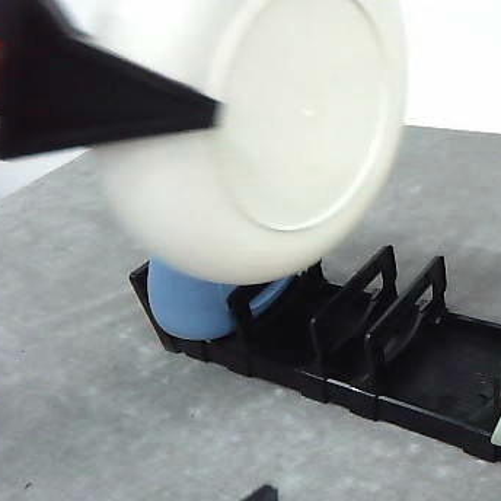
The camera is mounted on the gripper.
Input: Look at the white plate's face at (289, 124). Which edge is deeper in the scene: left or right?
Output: The right edge
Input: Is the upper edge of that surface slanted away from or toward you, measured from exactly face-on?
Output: Toward me
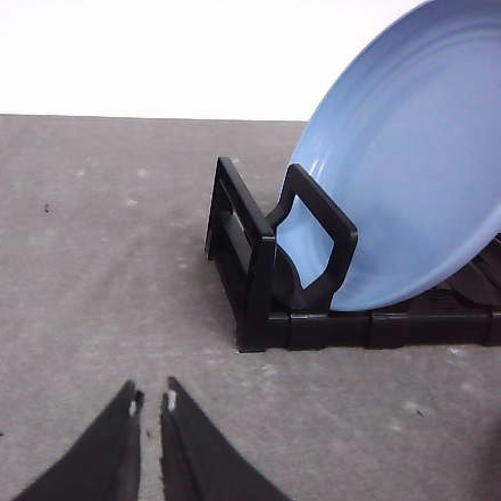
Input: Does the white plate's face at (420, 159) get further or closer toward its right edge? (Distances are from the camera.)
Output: Closer
